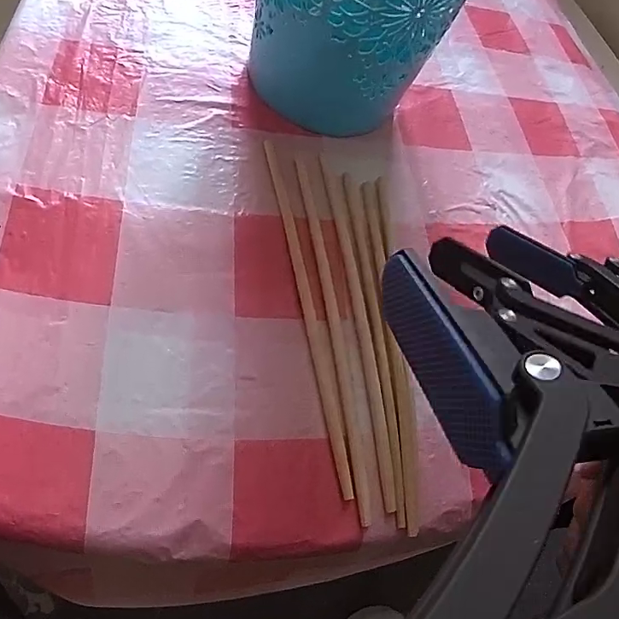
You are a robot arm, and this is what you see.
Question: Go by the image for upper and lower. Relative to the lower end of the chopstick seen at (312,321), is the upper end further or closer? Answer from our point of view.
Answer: Further

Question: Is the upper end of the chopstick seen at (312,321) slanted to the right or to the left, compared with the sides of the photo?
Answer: Left

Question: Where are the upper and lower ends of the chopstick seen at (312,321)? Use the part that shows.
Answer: (266,140) and (348,501)

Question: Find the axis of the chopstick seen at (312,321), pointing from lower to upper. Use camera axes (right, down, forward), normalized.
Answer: [-0.23, -0.92, 0.32]

